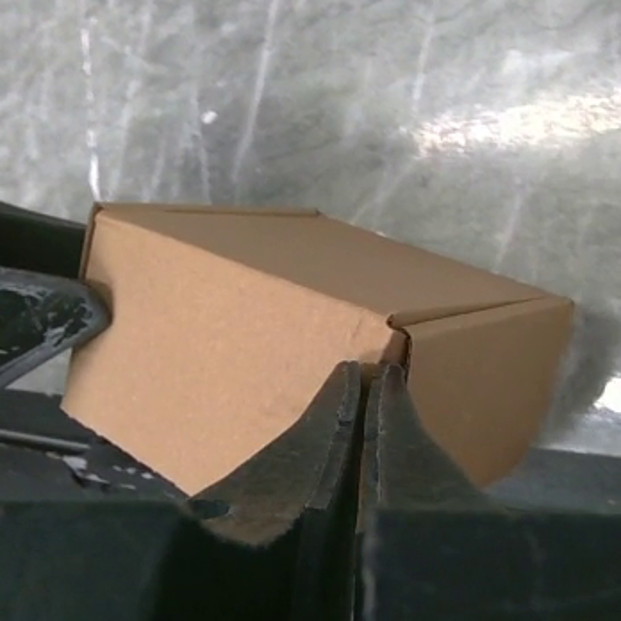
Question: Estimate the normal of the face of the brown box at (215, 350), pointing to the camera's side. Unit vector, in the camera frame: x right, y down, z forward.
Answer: (-0.63, 0.02, -0.78)

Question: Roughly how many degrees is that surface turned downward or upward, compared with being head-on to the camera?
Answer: down by 5°

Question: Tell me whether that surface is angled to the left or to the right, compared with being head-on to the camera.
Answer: left

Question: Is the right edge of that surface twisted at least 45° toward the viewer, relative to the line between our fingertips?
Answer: nope

